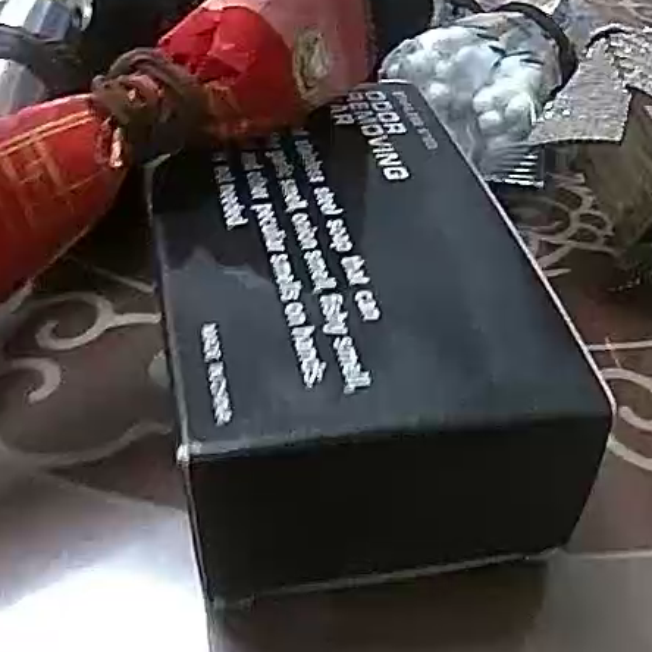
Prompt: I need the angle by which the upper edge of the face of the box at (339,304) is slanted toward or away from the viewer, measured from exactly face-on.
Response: Away by 51 degrees

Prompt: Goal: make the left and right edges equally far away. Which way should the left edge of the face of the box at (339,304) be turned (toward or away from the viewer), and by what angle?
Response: Turn it away from the viewer by 3 degrees

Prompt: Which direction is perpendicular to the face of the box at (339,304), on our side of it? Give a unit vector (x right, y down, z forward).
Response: (0.03, -0.76, -0.65)

